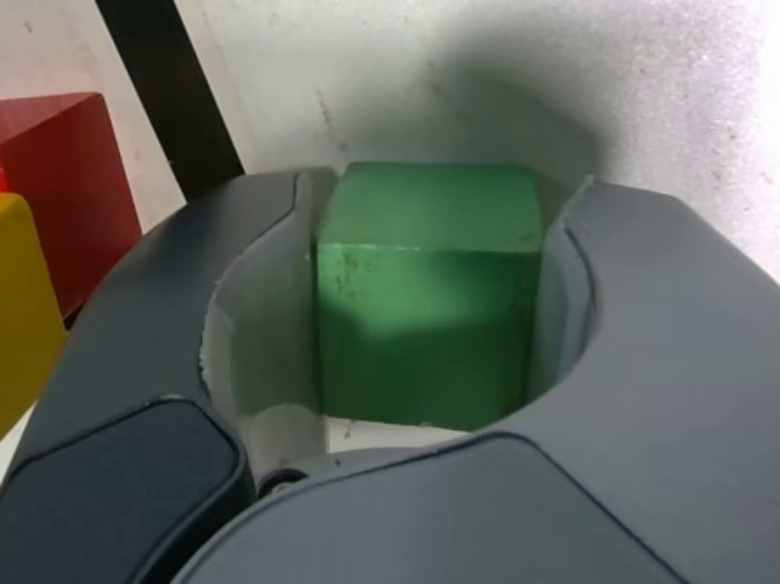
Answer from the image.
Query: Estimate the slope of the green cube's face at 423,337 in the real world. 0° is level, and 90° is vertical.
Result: 8 deg
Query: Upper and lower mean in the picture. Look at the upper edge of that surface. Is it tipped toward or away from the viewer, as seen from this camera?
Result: Toward
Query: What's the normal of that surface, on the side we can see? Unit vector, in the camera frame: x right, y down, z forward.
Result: (-0.12, 0.40, -0.91)
